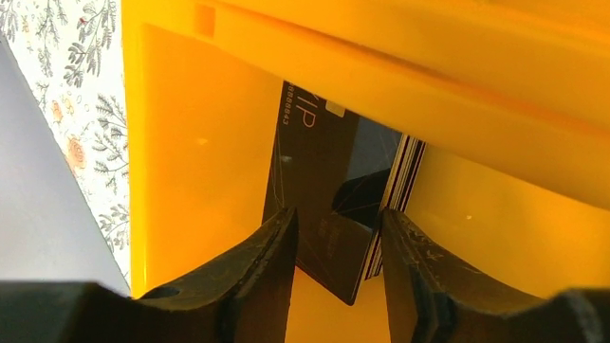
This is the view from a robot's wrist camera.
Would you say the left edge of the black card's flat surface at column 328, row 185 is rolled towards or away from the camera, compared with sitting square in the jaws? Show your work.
Normal (right, down, forward): x=-0.59, y=0.31, z=-0.75
Line between the fingertips: x=0.99, y=0.00, z=-0.10
Result: Away from the camera.
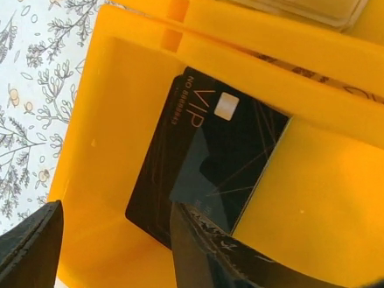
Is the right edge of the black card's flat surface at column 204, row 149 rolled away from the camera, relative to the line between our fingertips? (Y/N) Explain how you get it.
Normal (right, down, forward): x=-0.18, y=0.12, z=-0.98
Line between the fingertips: x=0.98, y=0.01, z=0.18
Result: N
